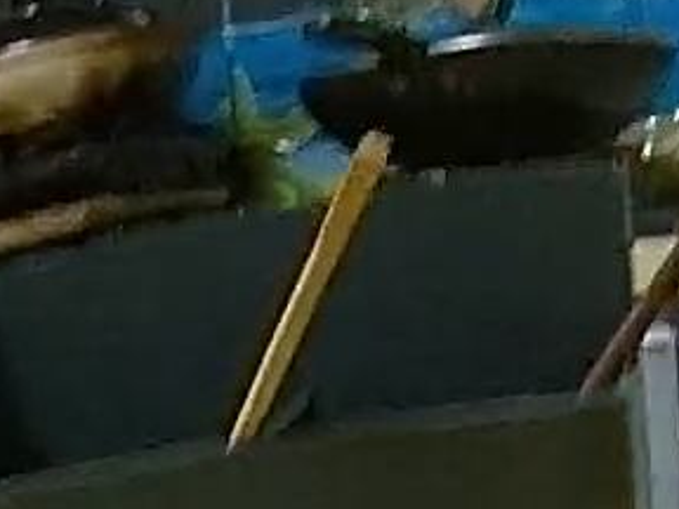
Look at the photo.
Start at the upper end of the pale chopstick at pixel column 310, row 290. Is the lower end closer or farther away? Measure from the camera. Farther away.
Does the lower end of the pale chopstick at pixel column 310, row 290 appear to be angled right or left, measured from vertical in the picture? Left.
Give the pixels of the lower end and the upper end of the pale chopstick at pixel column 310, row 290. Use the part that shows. column 241, row 450 and column 384, row 133
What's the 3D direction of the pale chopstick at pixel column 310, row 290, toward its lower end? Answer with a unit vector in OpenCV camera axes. [-0.34, 0.83, 0.44]
